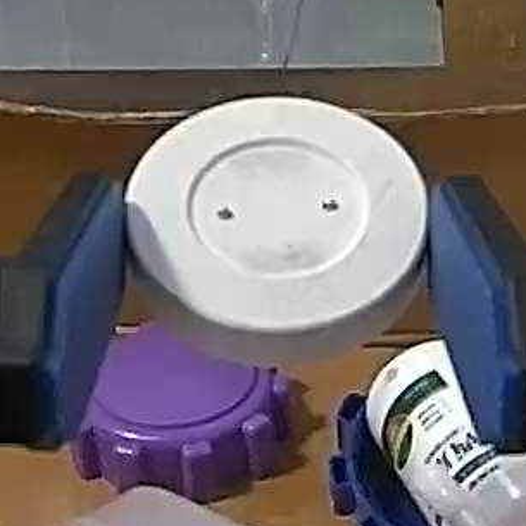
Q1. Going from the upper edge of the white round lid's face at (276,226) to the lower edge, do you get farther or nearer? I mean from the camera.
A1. nearer

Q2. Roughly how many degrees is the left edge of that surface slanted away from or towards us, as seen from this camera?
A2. towards us by 6 degrees

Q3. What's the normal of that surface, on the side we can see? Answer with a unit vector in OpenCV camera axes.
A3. [0.07, -0.66, -0.75]

